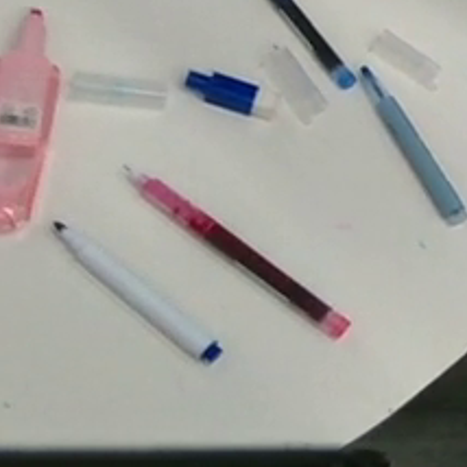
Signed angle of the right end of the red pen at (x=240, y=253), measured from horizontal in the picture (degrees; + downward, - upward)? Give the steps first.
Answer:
Ends: right (x=346, y=331); left (x=125, y=168)
Result: 36
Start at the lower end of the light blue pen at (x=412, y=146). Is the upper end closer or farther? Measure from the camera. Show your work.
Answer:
Ends: upper (x=361, y=68); lower (x=461, y=222)
Axis, lower to upper (right, down, forward): x=-0.43, y=-0.81, z=0.40
Result: Farther
